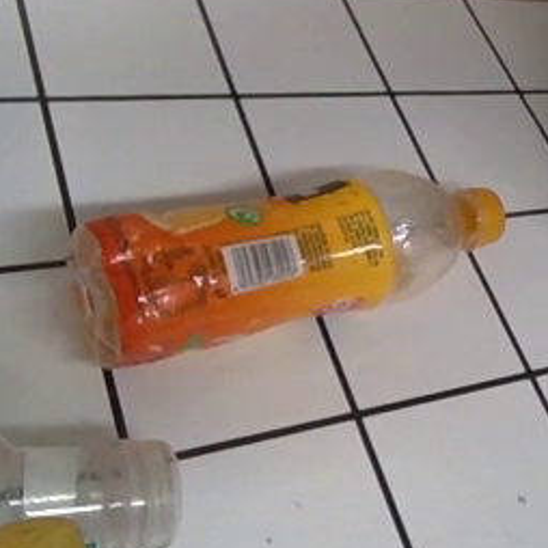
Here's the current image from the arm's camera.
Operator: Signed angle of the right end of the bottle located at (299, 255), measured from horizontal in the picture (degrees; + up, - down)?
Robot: 14
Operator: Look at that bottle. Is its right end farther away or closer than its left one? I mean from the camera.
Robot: farther away
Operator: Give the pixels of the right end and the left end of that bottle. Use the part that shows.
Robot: (502, 206) and (82, 309)
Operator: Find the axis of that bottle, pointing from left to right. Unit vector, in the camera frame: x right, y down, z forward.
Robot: x=0.88, y=-0.23, z=0.42
